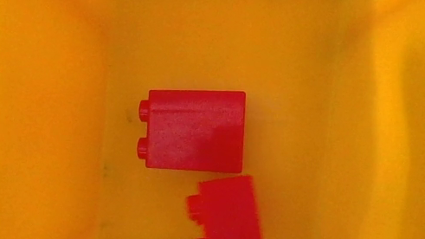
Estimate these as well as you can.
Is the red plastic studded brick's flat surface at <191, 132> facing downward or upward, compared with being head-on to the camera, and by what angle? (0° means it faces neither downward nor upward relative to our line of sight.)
0 degrees
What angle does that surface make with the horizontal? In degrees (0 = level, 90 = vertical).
2 degrees
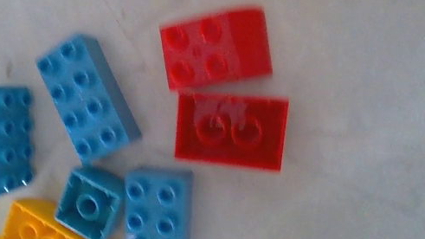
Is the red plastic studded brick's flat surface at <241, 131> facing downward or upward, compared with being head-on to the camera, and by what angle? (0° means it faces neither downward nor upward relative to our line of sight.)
down by 5 degrees
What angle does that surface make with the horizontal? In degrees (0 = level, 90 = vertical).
2 degrees
